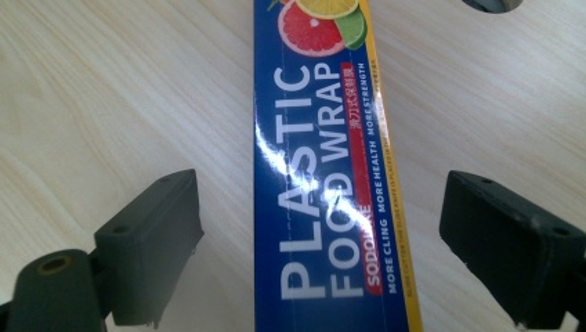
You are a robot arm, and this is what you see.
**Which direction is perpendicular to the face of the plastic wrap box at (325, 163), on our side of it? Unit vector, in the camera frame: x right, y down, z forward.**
x=0.00, y=-0.35, z=-0.94

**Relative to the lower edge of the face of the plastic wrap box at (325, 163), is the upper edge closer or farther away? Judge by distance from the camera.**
Farther away.

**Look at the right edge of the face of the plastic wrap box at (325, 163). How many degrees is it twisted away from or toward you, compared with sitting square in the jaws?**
1 deg toward me.

